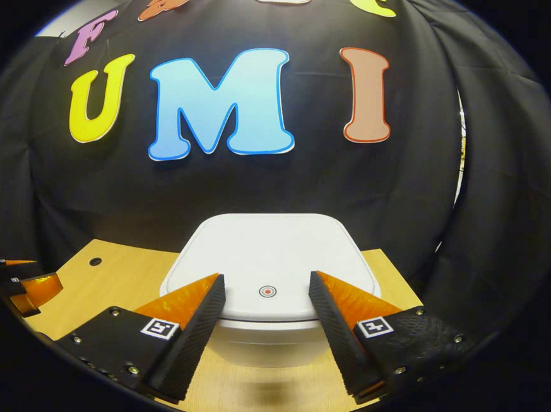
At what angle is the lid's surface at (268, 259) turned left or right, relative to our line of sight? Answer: 0°.
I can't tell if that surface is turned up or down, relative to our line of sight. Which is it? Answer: Up.
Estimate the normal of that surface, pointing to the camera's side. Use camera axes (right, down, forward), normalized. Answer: x=0.01, y=-0.90, z=-0.43
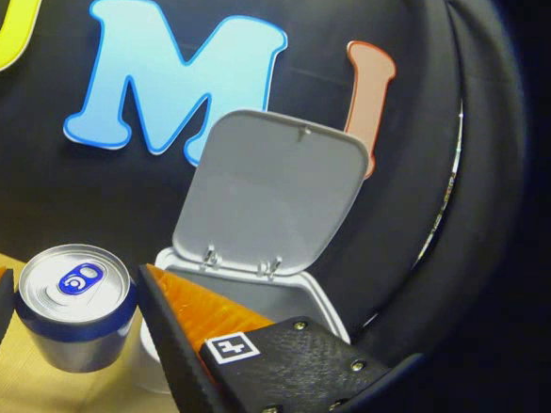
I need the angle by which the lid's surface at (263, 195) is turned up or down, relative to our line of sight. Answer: Down by 25°.
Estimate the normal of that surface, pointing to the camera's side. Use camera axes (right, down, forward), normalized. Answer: x=0.27, y=0.45, z=-0.85
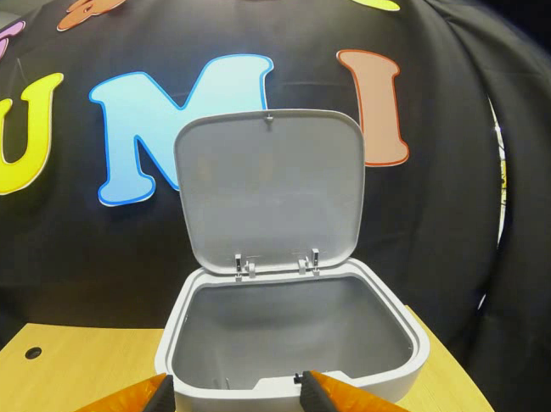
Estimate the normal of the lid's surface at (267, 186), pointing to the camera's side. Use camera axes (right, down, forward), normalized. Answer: x=0.10, y=0.28, z=-0.95
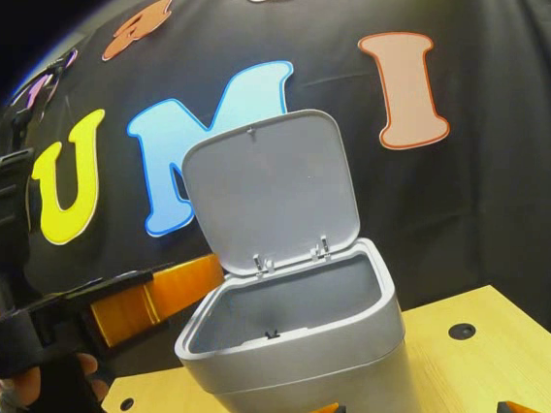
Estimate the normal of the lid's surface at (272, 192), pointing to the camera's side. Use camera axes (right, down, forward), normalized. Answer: x=-0.15, y=0.23, z=-0.96
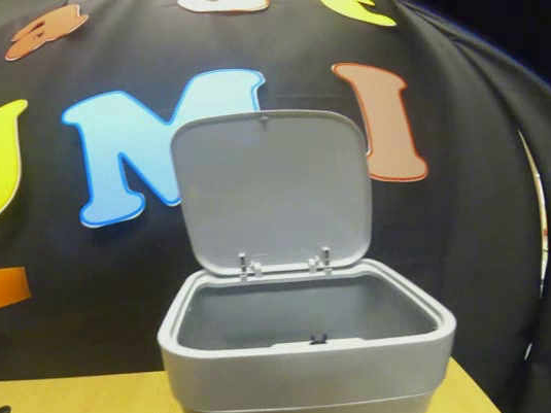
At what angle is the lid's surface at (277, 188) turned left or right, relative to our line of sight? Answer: Right by 6°.
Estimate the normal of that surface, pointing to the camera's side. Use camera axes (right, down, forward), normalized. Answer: x=0.09, y=0.12, z=-0.99
